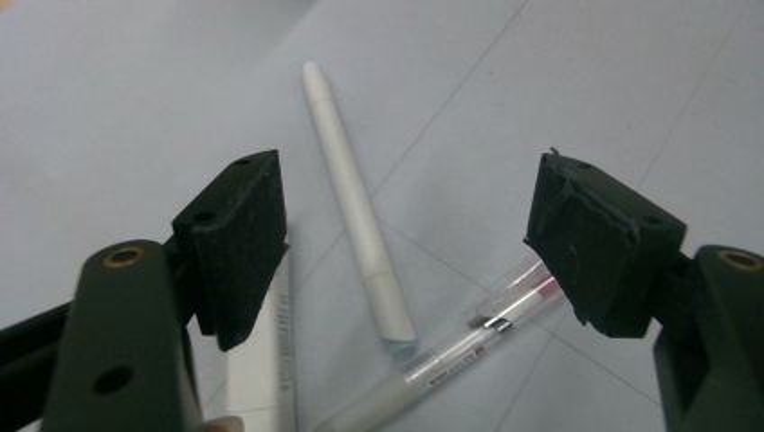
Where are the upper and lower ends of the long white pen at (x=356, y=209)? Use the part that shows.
(x=308, y=63) and (x=404, y=352)
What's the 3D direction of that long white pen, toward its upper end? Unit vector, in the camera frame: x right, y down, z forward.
x=-0.31, y=-0.85, z=0.43
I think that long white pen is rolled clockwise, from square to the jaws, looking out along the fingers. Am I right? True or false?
false
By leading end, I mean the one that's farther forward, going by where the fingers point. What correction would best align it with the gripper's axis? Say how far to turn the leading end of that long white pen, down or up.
turn it down by 45°
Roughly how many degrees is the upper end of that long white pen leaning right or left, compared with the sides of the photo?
left by 18°
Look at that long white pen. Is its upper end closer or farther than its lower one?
farther
